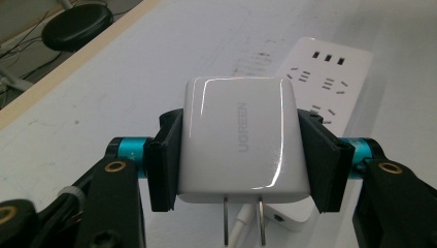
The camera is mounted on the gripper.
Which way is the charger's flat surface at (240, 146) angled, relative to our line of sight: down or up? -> Up.
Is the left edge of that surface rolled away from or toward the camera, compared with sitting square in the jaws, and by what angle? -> 2° away from the camera.
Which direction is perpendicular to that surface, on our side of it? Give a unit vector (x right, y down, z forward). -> [-0.04, -0.39, -0.92]
